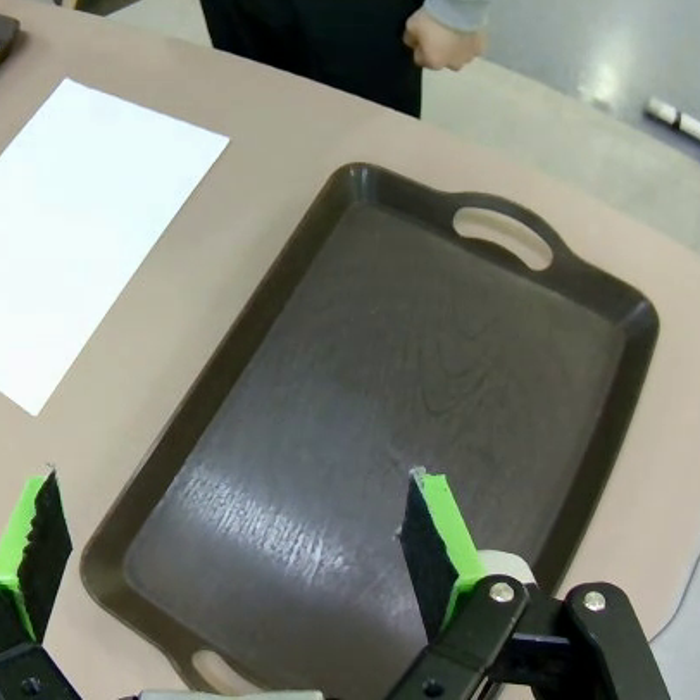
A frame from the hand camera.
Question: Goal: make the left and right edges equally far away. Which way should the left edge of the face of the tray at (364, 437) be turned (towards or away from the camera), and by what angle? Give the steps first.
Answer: Normal (right, down, forward): (0.02, -0.33, -0.94)
Result: turn it 2 deg away from the camera

